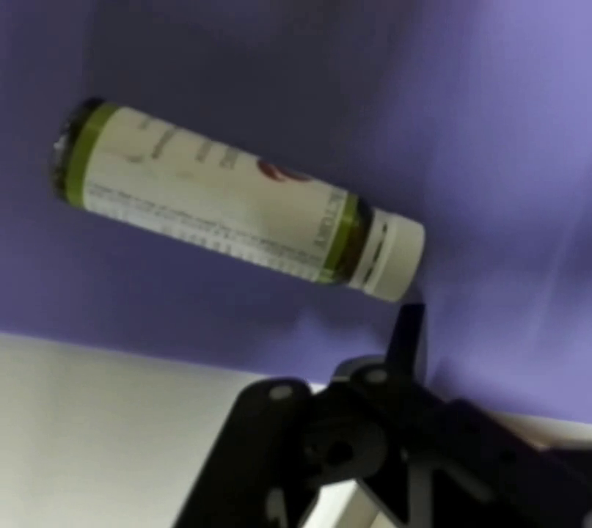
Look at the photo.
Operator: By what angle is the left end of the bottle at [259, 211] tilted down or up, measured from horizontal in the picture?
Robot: Up by 19°.
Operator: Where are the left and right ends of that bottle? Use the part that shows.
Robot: [56, 141] and [417, 266]
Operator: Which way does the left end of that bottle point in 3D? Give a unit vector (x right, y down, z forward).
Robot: (-0.95, -0.32, -0.05)
